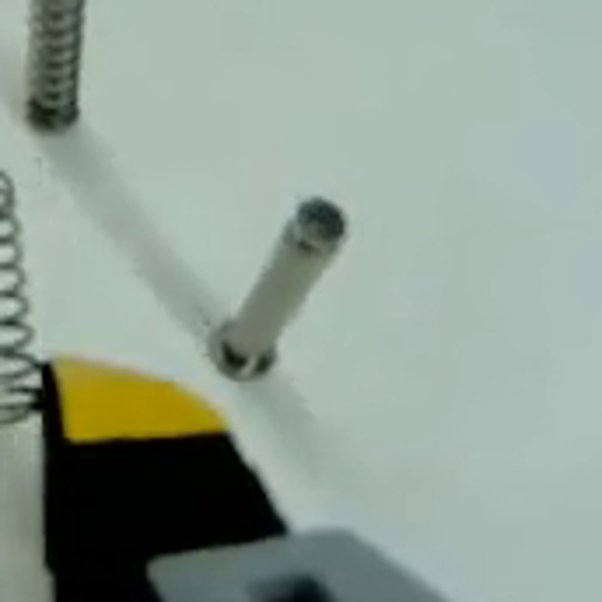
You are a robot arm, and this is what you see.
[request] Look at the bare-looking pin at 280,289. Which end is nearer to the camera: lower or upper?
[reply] the upper end
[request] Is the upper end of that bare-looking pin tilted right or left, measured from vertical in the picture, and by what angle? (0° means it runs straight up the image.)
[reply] right by 31 degrees
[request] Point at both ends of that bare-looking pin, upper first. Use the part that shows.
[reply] 330,202 and 227,373
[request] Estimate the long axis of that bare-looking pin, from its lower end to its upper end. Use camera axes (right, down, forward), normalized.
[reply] [0.31, -0.49, -0.81]
